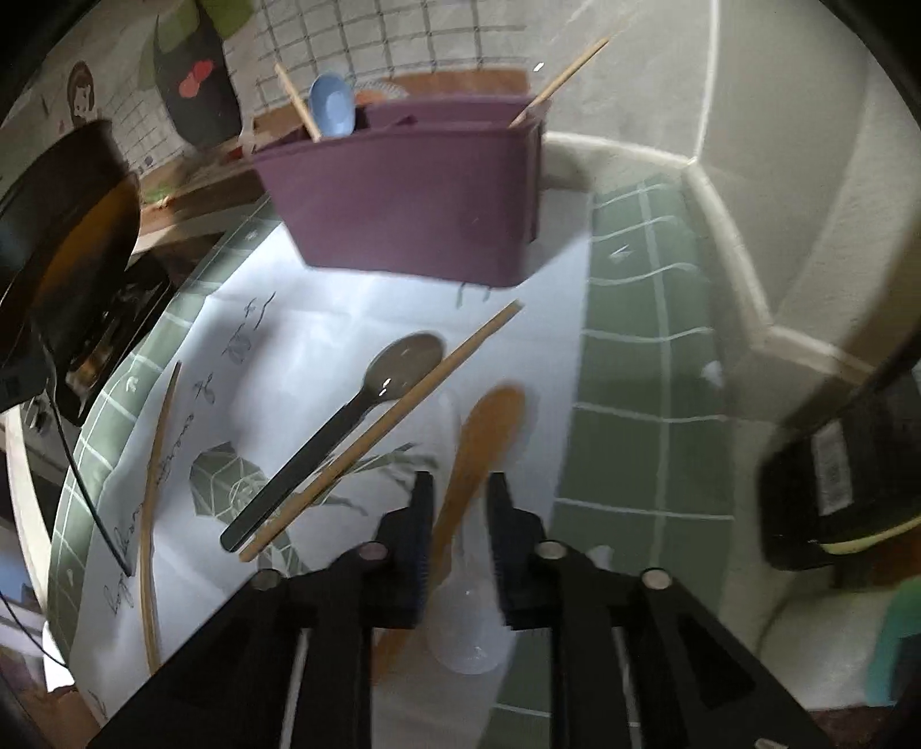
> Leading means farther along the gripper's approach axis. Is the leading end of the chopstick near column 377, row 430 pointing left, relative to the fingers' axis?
no
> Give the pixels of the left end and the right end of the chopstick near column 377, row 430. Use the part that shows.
column 241, row 560 and column 520, row 302
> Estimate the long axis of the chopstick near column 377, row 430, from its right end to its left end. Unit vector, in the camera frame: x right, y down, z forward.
x=-0.69, y=0.64, z=-0.33
